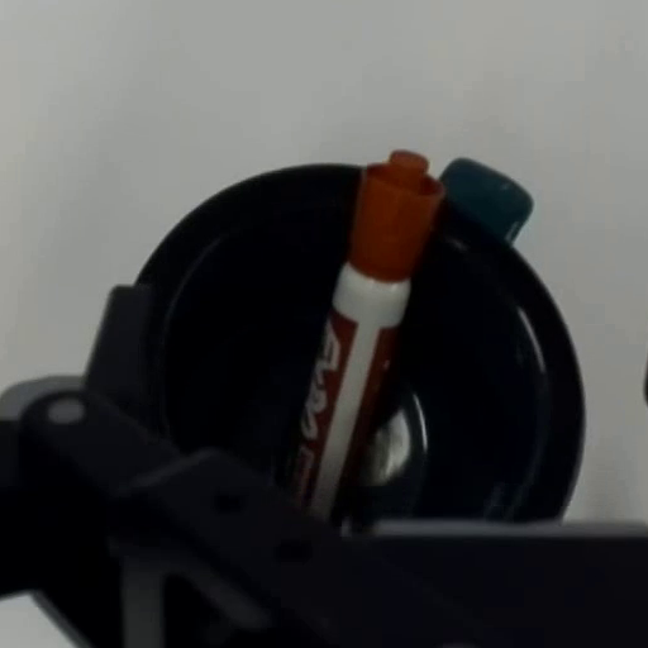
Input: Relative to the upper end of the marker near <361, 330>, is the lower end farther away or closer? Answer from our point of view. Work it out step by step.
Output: Ends: lower <310, 514>; upper <410, 152>
Axis, upper to lower (right, down, forward): x=-0.23, y=0.88, z=0.42
Result: farther away
